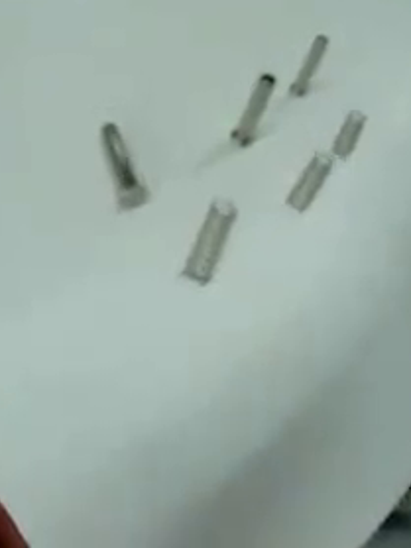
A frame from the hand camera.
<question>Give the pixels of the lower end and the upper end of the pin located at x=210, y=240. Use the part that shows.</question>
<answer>x=193, y=280 and x=227, y=200</answer>
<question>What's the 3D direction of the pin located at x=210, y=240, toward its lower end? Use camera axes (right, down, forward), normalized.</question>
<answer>(-0.34, 0.83, -0.44)</answer>
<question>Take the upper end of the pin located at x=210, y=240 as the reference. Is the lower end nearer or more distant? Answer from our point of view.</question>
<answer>nearer</answer>
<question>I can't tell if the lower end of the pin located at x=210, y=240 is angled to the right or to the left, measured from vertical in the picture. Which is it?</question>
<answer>left</answer>
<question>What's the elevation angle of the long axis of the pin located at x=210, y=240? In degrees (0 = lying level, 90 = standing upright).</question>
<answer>2 degrees</answer>
